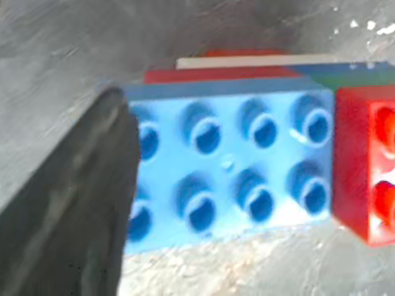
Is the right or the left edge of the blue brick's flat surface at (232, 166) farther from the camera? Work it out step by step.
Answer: Normal (right, down, forward): x=0.31, y=0.22, z=-0.93
Result: the right edge
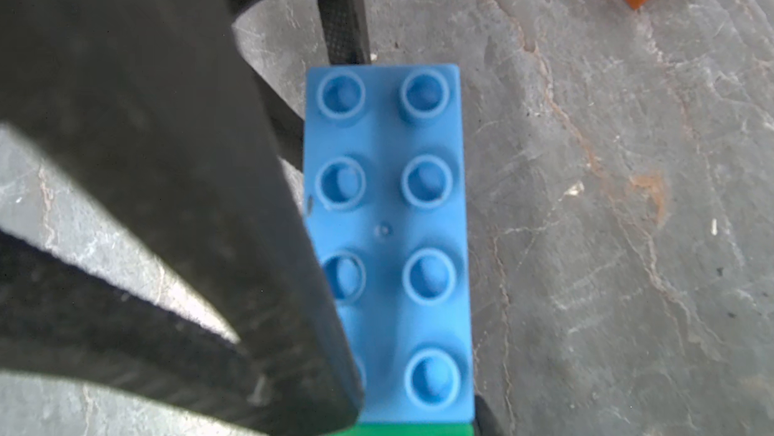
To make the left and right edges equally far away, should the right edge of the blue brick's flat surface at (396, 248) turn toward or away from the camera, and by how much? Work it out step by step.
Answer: Normal (right, down, forward): x=-0.03, y=-0.12, z=-0.99
Result: 0 degrees
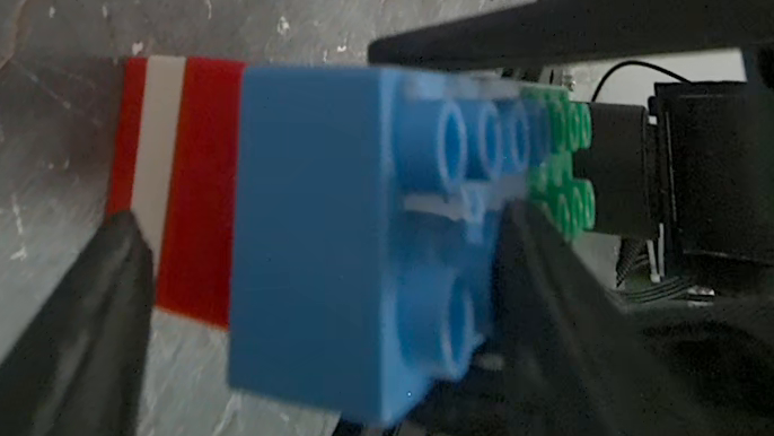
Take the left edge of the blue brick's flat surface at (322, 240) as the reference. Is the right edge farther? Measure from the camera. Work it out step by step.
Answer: Normal (right, down, forward): x=-0.37, y=0.16, z=-0.92
Result: no
